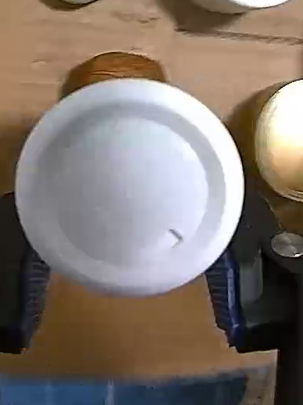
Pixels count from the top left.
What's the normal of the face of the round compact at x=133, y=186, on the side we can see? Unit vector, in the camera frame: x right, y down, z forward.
[0.07, 0.18, -0.98]

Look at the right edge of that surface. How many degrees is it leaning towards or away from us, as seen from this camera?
2 degrees away from us.

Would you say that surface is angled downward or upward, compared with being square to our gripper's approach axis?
Upward.

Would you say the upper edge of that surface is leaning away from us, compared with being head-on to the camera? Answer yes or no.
No.

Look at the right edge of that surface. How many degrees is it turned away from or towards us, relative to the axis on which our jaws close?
0 degrees.

